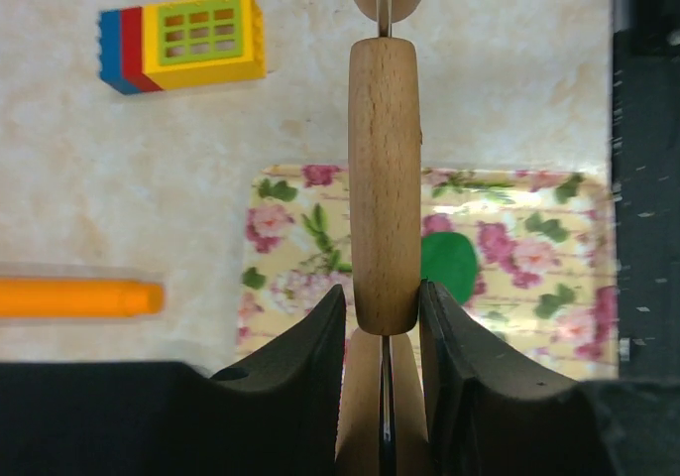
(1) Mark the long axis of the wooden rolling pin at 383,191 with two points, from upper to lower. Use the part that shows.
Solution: 380,38 and 386,335
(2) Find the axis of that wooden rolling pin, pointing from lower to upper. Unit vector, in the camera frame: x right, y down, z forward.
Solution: x=-0.04, y=-0.99, z=-0.14
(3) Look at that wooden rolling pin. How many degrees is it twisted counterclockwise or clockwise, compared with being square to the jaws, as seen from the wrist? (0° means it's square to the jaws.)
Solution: counterclockwise by 2°
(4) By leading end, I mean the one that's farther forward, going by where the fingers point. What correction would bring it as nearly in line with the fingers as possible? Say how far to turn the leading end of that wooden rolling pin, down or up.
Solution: turn it down by 48°
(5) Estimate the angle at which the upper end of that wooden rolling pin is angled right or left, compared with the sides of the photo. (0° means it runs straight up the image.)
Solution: left by 1°
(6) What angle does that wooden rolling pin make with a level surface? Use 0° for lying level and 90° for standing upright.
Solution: 16°
